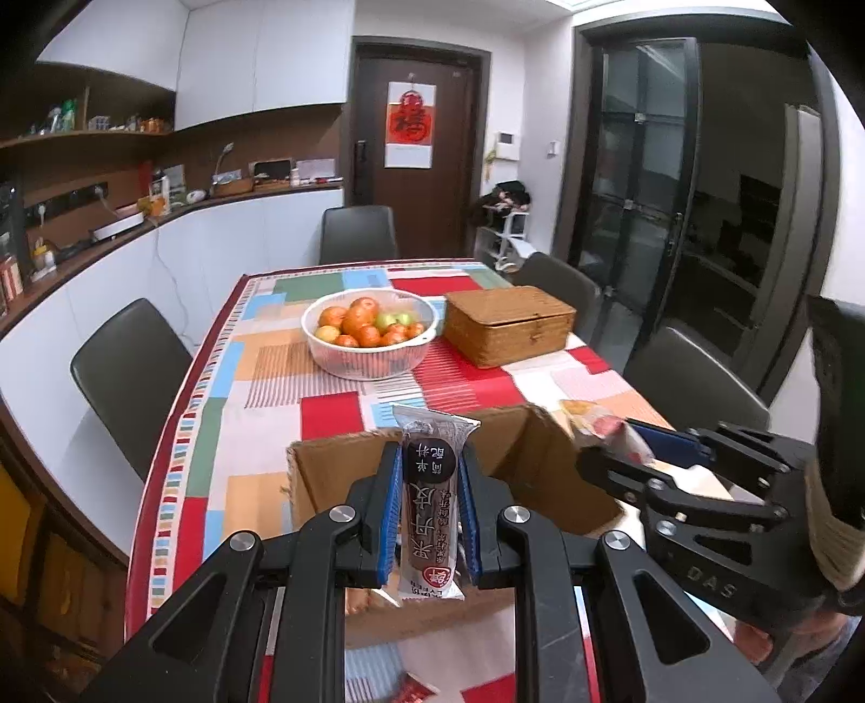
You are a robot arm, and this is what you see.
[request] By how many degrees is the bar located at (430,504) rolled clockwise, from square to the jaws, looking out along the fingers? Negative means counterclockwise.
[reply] 4
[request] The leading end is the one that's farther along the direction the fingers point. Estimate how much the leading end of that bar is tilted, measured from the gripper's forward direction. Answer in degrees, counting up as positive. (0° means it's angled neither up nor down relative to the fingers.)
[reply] 63
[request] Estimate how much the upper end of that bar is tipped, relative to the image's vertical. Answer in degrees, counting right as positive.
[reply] 4
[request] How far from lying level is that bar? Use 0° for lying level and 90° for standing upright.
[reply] 44°
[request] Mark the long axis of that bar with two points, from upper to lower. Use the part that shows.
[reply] (437,408) and (423,599)
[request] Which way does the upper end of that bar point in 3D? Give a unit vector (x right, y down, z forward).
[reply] x=0.06, y=-0.97, z=0.25
